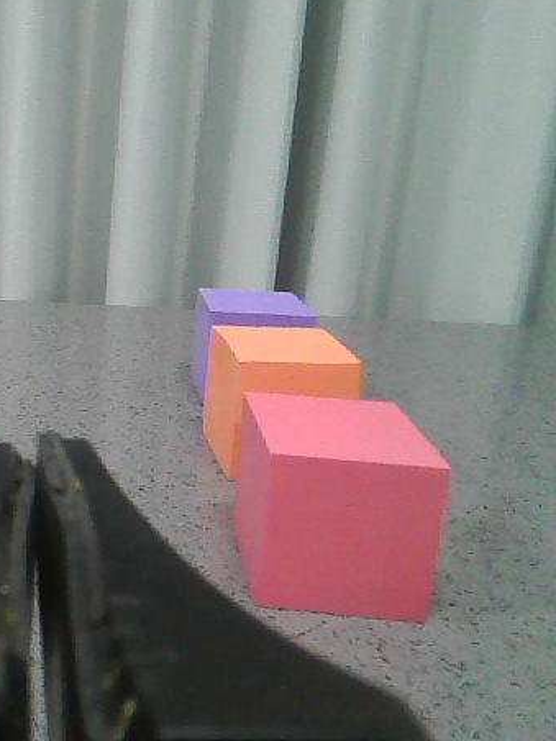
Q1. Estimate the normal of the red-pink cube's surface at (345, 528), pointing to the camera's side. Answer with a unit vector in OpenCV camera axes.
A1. x=0.15, y=0.34, z=-0.93

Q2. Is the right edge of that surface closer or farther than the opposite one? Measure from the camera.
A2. farther

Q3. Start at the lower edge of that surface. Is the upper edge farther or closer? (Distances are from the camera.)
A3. closer

